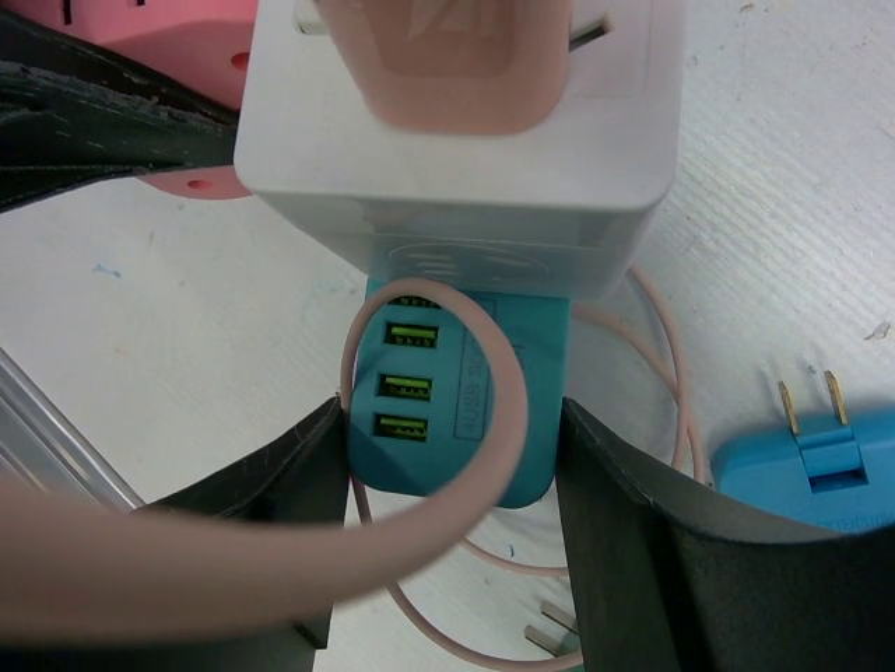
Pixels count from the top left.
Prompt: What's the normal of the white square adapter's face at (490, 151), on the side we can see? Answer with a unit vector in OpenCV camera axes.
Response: (-0.18, -0.04, -0.98)

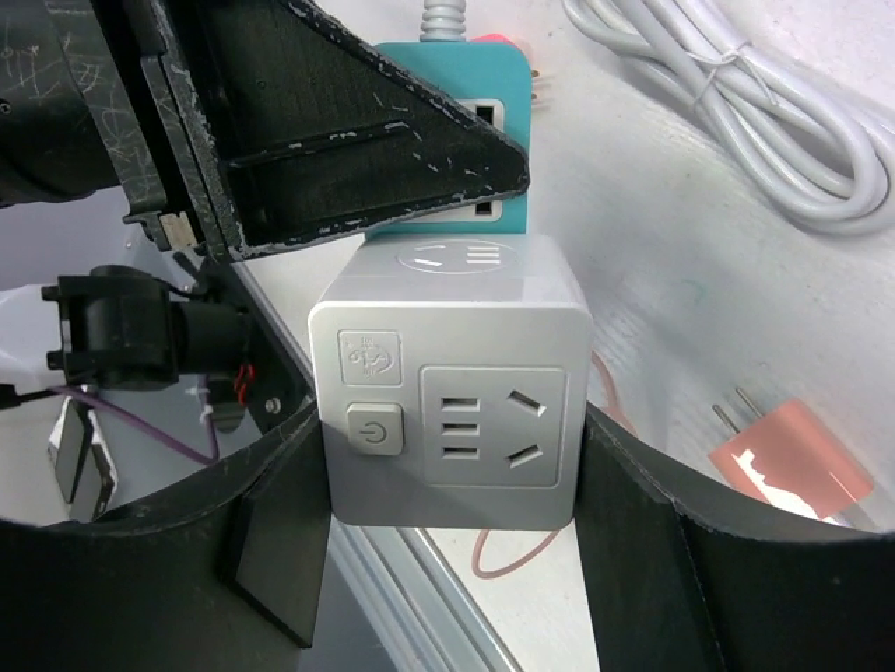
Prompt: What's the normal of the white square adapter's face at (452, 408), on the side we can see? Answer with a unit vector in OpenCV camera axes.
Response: (-0.08, 0.33, -0.94)

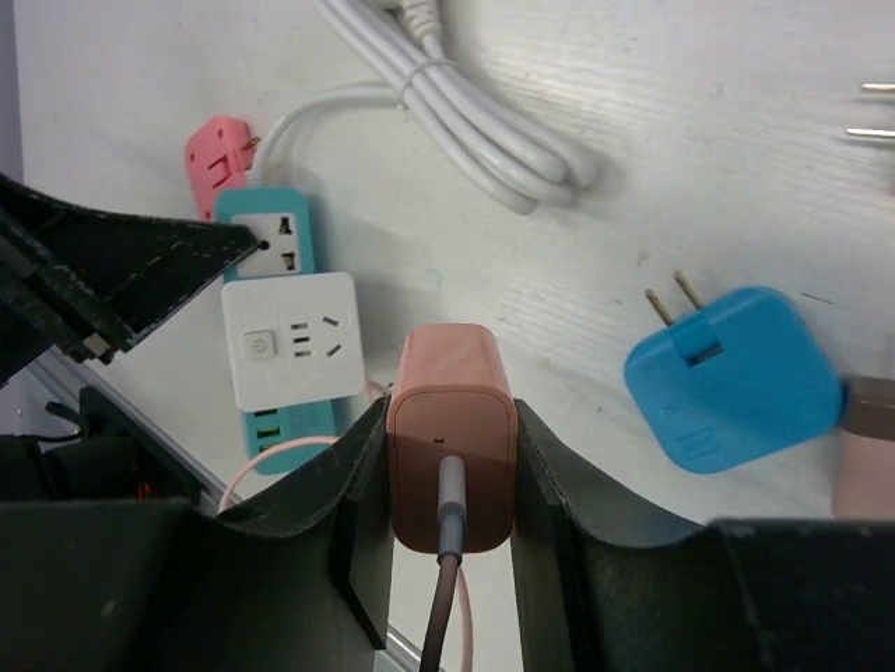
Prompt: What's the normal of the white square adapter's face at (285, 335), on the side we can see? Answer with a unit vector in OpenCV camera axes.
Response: (0.25, 0.03, -0.97)

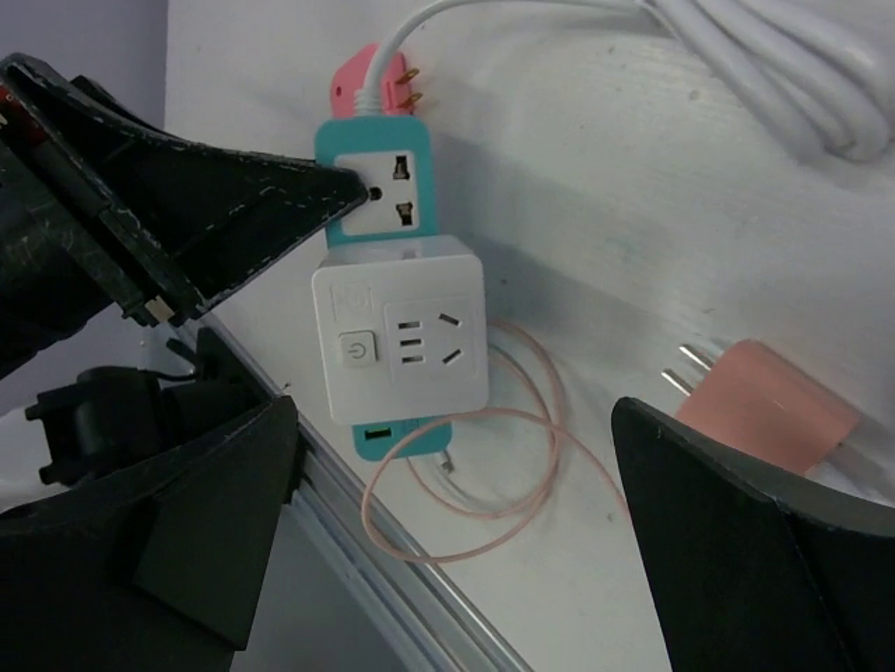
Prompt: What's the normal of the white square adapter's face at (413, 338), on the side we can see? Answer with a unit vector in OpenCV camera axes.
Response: (0.11, 0.20, -0.97)

